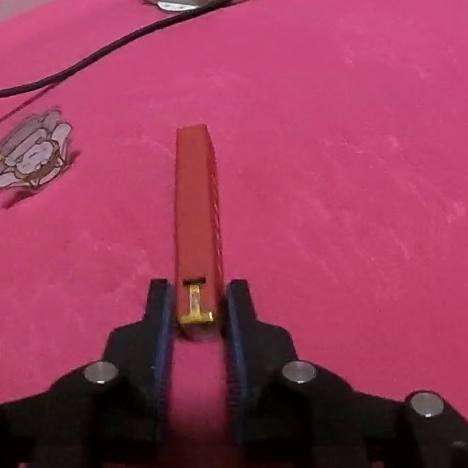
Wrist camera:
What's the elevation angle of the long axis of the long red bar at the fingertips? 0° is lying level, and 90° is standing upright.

0 degrees

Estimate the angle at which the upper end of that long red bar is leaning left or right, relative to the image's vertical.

left by 1 degree

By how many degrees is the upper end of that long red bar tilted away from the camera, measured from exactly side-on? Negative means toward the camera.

36

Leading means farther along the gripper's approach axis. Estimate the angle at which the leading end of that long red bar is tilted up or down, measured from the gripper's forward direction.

up by 35 degrees

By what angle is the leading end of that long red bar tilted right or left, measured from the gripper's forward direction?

left by 1 degree

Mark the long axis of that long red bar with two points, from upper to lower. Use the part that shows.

(195, 125) and (200, 339)

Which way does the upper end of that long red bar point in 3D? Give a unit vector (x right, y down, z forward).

x=-0.07, y=-0.84, z=0.54

